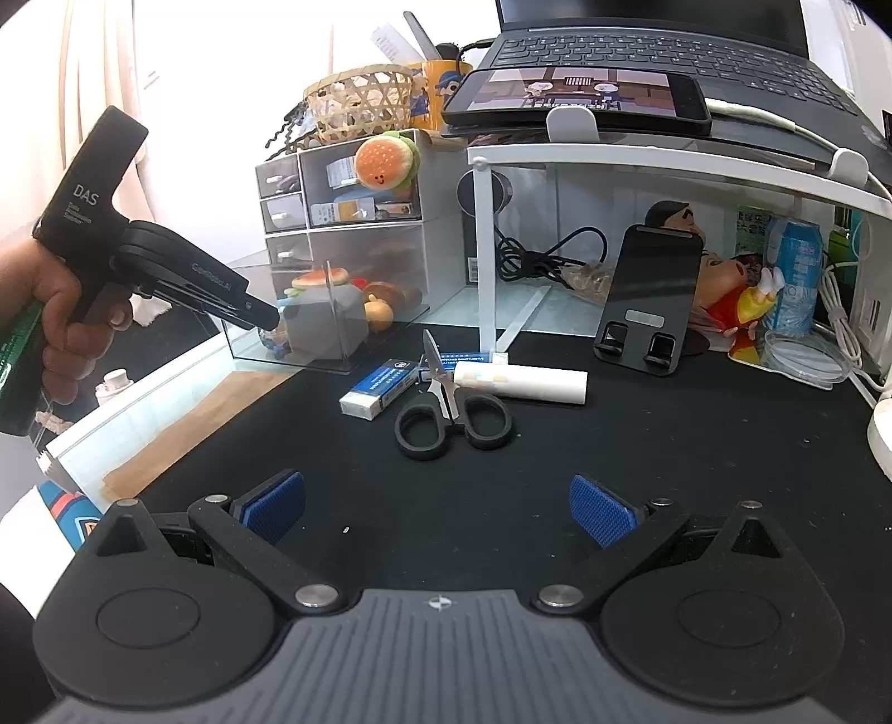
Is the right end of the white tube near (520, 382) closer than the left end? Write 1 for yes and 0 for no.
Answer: 1
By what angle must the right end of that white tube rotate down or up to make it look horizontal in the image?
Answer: turn it up by 8 degrees
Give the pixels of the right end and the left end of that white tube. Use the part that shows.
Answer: (586, 391) and (454, 372)
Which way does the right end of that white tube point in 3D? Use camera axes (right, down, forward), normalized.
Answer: (0.94, 0.13, -0.32)
